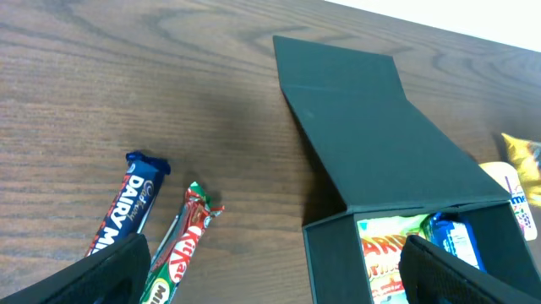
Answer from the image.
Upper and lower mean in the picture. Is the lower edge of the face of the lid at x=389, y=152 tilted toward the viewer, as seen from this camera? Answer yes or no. yes
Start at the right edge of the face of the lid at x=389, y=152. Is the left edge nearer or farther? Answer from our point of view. nearer
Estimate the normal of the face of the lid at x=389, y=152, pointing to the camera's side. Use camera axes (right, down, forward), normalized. x=0.24, y=-0.75, z=-0.62
